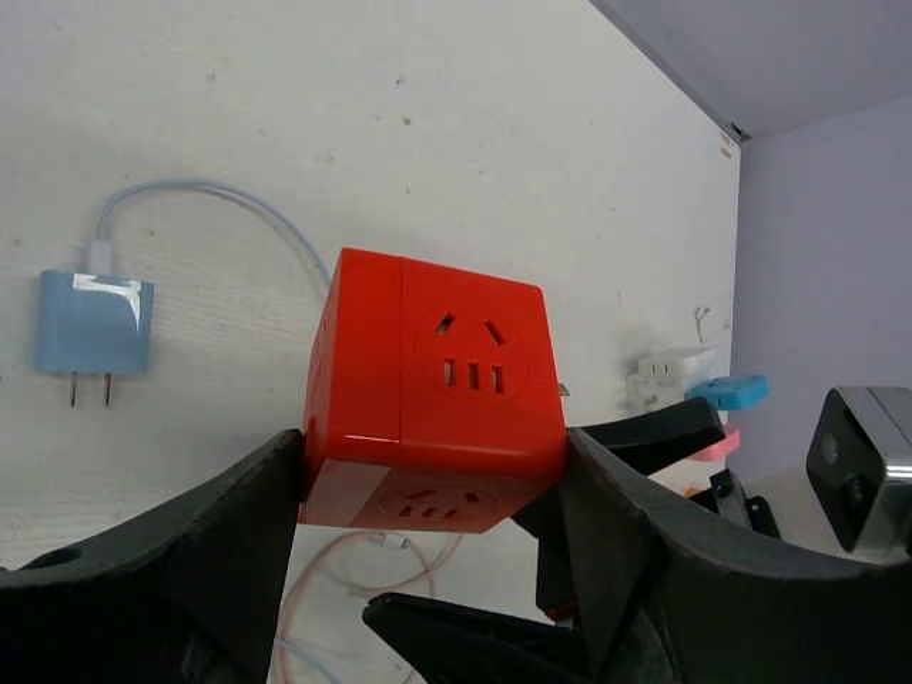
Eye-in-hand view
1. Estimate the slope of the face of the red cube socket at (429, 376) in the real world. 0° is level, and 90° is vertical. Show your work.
Normal (right, down, forward): [0.36, -0.55, -0.75]
Up: [0.65, -0.03, -0.76]
Result: 35 degrees
